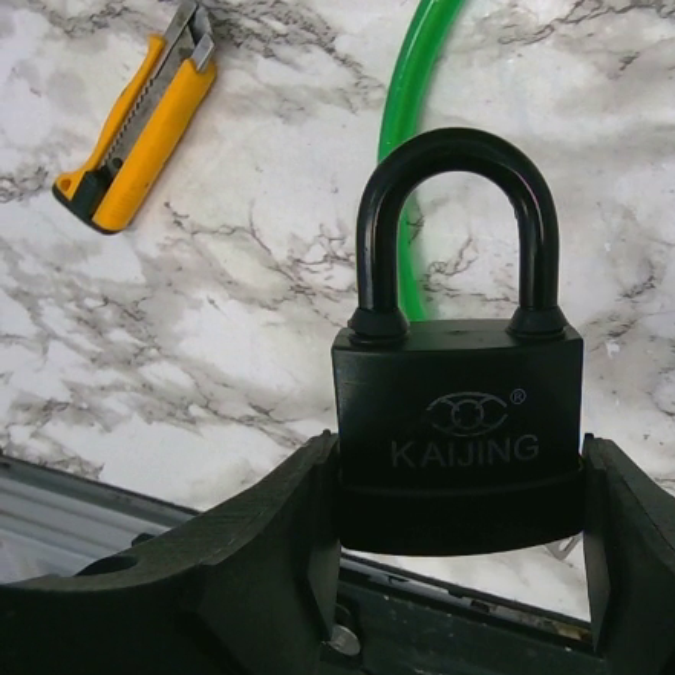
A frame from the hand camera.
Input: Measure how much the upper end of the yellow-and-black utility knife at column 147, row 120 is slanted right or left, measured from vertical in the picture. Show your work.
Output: Ends: upper column 208, row 12; lower column 87, row 225
Result: 30° right
